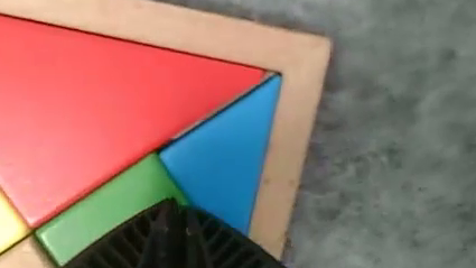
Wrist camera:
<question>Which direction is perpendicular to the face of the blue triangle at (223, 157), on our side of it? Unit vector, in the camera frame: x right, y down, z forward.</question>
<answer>(0.08, 0.22, -0.97)</answer>
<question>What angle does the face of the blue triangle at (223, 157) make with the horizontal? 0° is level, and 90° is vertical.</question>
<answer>4 degrees</answer>
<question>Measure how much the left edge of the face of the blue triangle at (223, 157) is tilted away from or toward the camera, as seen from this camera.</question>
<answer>toward by 3 degrees</answer>
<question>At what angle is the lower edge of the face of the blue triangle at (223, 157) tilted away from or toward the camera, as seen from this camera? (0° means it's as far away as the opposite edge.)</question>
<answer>away by 15 degrees</answer>
